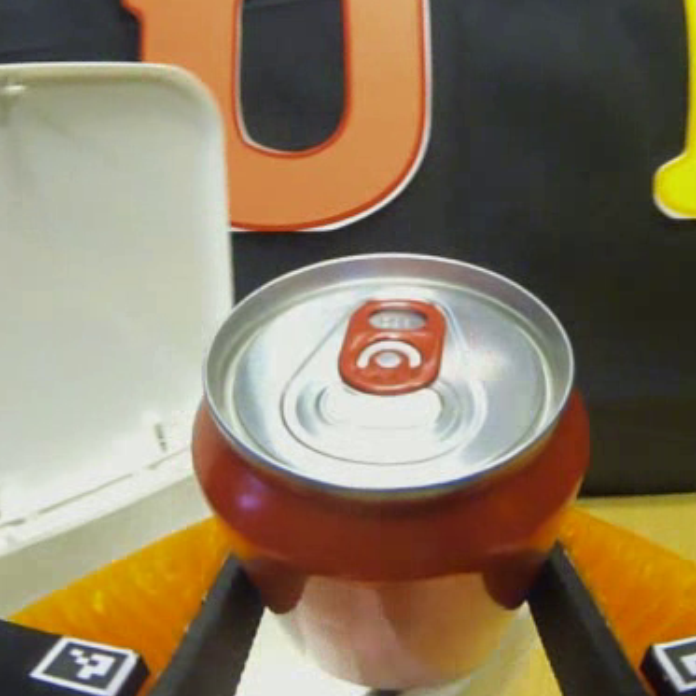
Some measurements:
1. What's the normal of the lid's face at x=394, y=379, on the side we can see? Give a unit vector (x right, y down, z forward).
(-0.09, -0.51, -0.86)
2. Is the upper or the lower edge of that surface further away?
upper
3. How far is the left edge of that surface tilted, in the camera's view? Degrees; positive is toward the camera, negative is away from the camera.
-2
